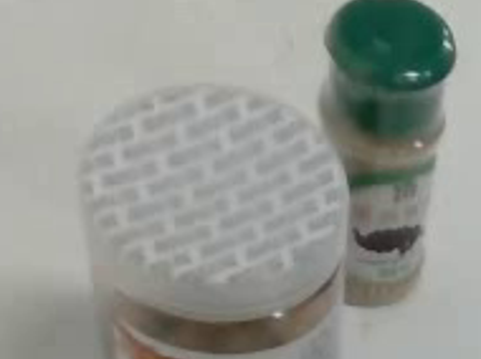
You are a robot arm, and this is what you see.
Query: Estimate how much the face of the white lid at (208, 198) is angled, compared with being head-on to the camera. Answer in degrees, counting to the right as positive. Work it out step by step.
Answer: Normal (right, down, forward): (0.03, -0.64, -0.77)
Result: 1
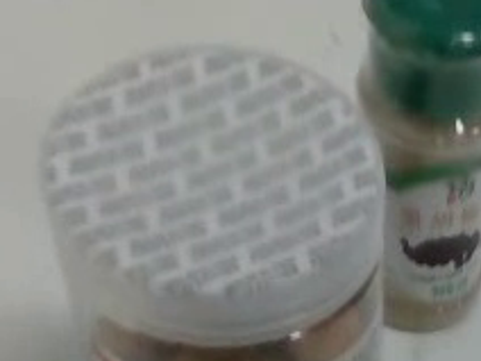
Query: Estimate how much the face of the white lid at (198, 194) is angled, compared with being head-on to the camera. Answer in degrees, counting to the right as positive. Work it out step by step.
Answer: Normal (right, down, forward): (-0.04, -0.68, -0.73)
Result: -5
